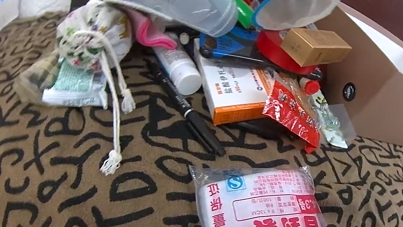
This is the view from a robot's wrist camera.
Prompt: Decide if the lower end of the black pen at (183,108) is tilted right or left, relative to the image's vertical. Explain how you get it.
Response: Ends: lower (221,157); upper (147,58)
Result: right

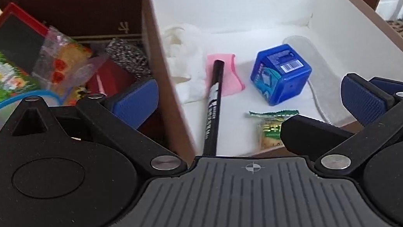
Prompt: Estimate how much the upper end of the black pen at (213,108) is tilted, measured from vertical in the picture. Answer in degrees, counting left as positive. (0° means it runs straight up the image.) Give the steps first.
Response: Ends: upper (218,60); lower (209,156)
Result: -6

